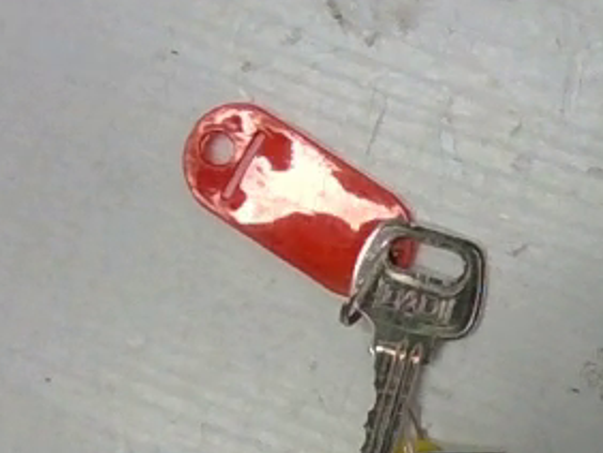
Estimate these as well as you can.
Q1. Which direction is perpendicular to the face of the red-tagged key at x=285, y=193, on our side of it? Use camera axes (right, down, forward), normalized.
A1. (-0.31, -0.05, -0.95)

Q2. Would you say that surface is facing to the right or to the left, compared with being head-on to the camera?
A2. to the left

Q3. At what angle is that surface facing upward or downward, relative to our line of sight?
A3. upward by 5 degrees

